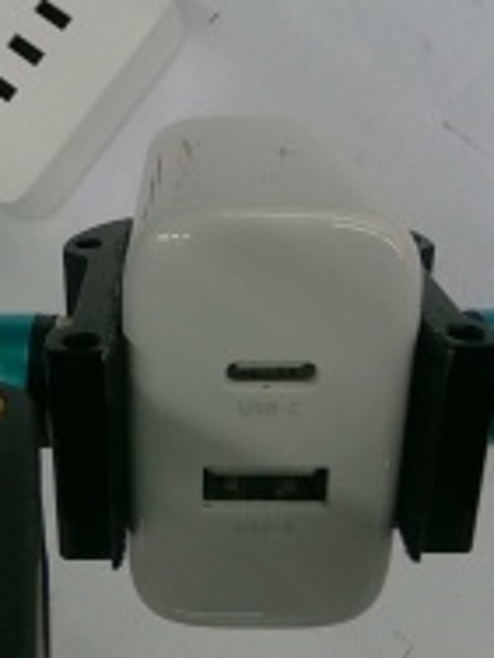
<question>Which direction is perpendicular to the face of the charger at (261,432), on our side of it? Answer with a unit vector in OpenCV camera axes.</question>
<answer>(0.09, 0.42, -0.90)</answer>
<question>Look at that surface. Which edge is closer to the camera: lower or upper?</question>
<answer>Upper.</answer>
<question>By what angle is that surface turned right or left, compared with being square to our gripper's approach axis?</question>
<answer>1° left.</answer>
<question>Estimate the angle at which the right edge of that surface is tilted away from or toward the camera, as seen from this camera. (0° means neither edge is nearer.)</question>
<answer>7° away.</answer>
